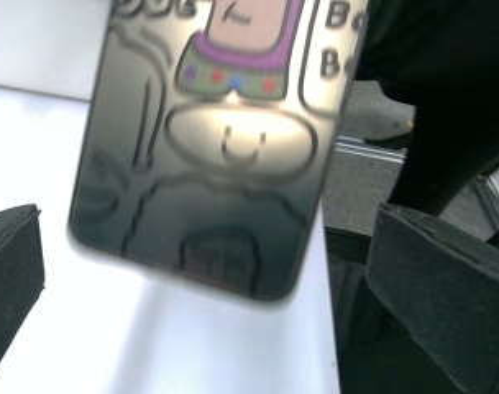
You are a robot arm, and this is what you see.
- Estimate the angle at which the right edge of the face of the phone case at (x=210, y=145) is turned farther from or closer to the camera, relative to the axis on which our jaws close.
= Closer by 9 degrees.
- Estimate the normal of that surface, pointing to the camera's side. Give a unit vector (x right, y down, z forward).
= [0.07, 0.06, -1.00]
